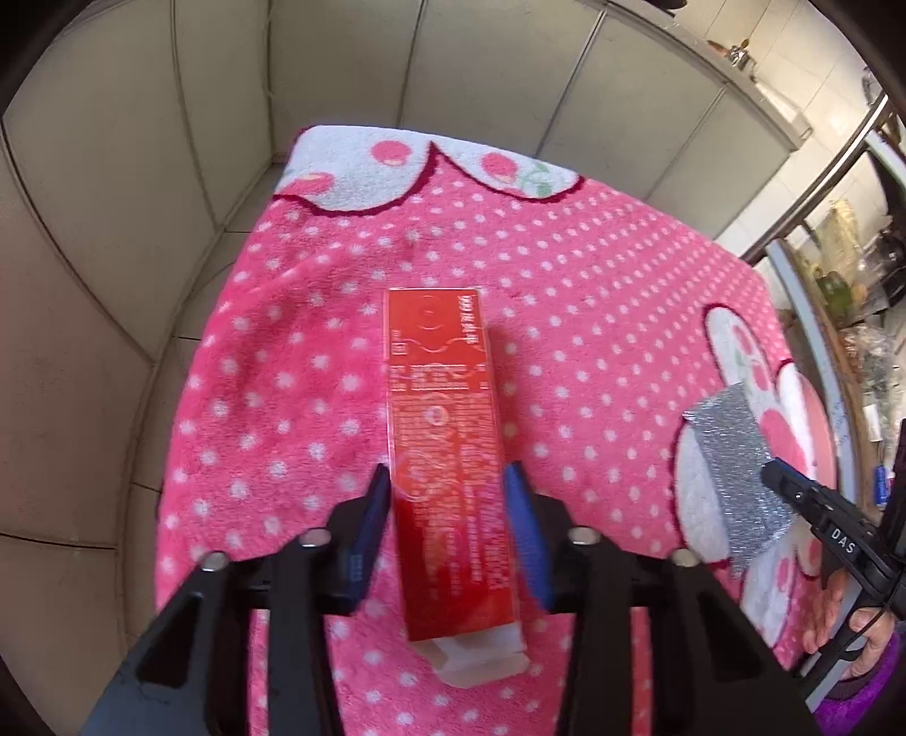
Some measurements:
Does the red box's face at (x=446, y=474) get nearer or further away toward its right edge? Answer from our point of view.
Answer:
Further away.
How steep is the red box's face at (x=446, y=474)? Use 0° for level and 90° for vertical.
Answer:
3 degrees.
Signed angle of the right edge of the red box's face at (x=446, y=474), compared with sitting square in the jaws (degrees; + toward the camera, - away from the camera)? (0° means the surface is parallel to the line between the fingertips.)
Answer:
-10
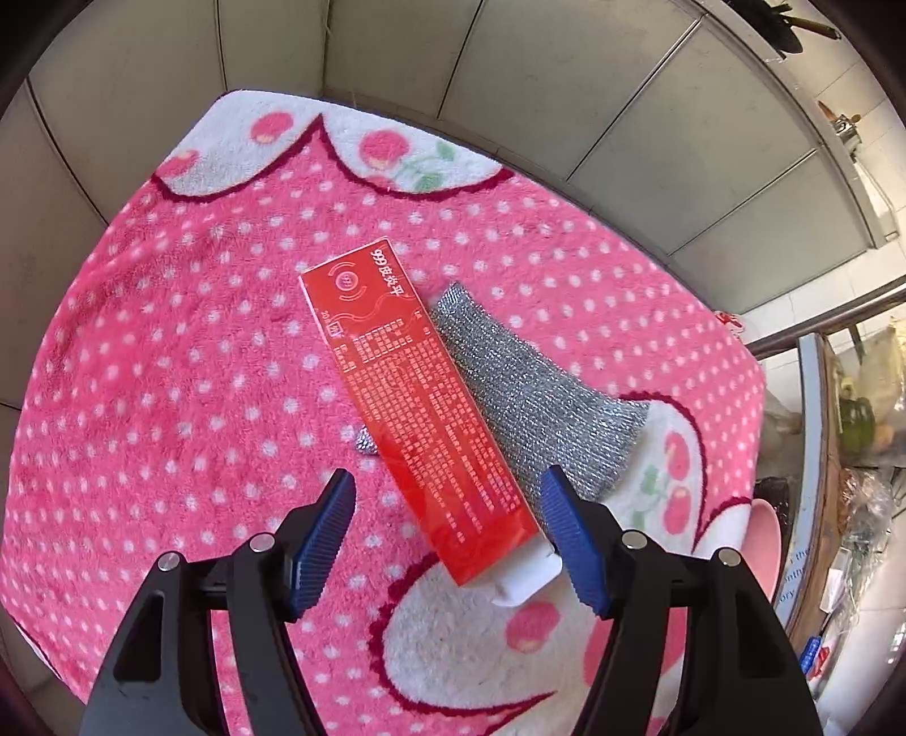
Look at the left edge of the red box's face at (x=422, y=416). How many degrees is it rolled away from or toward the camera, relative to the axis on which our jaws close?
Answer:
Toward by 13 degrees.
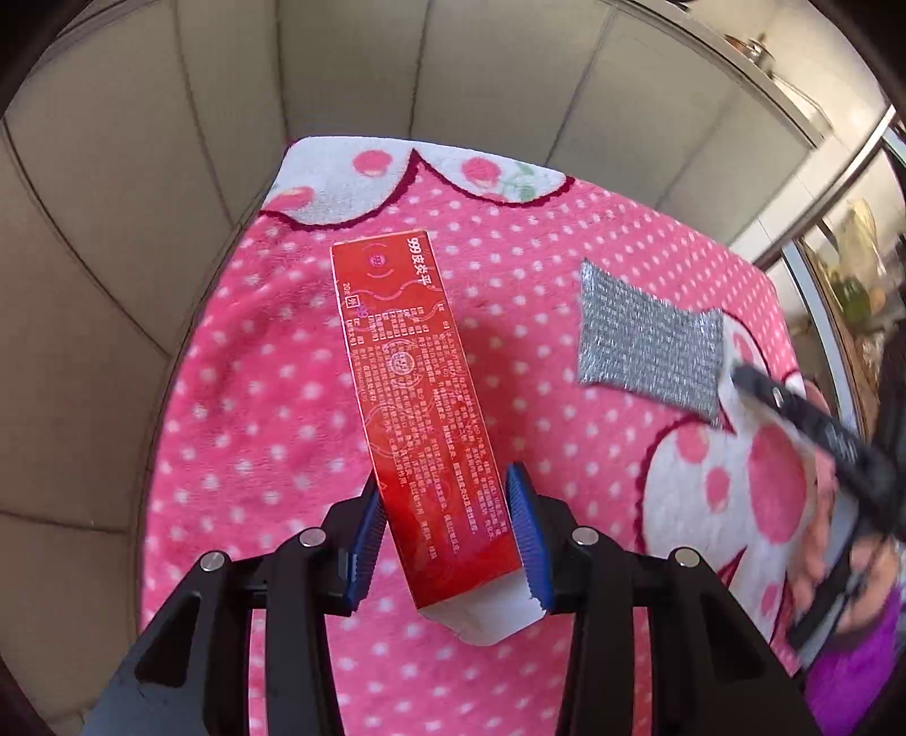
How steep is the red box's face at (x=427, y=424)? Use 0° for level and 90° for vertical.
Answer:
8 degrees.
